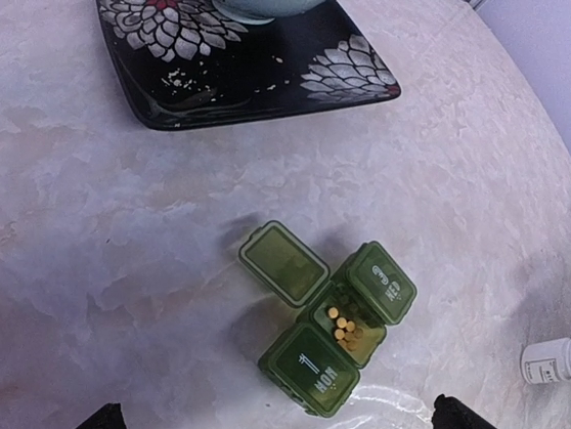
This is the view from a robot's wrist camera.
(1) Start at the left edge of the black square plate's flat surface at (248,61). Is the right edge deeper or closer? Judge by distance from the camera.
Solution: deeper
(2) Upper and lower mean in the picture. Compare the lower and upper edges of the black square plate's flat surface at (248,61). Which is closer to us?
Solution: lower
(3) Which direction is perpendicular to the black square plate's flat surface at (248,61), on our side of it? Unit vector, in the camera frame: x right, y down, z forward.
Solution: x=0.36, y=-0.41, z=-0.84
